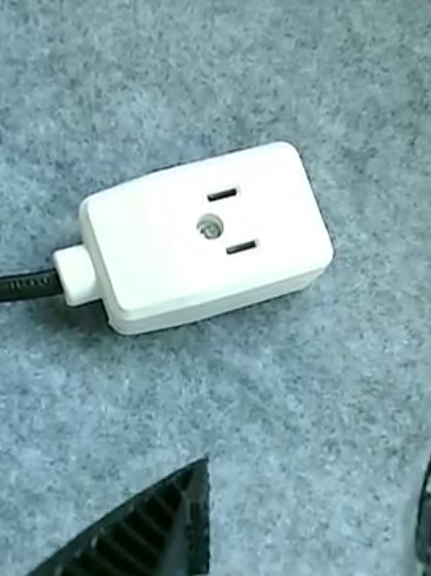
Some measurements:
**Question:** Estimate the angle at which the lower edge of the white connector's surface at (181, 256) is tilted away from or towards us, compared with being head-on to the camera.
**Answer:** Towards us by 20°.

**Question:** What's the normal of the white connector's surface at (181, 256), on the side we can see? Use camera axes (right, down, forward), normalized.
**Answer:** [0.13, -0.30, -0.94]

